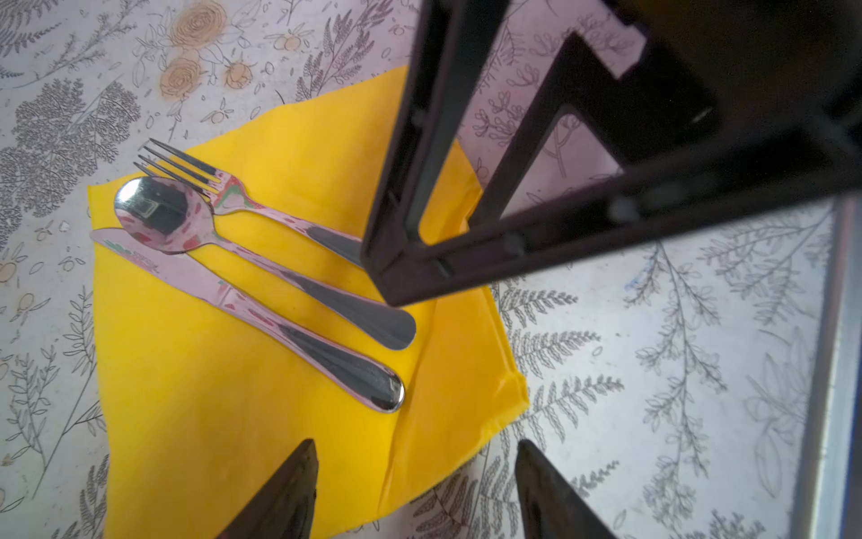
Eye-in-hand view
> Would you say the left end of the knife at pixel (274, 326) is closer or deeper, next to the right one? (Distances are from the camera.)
Deeper.
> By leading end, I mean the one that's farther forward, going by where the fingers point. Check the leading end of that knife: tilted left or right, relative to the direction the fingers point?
Left.
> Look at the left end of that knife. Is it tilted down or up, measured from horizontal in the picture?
Up.
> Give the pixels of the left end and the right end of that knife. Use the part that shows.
(100, 223) and (402, 402)
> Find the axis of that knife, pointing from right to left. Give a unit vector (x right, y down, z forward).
x=-0.90, y=-0.41, z=0.17
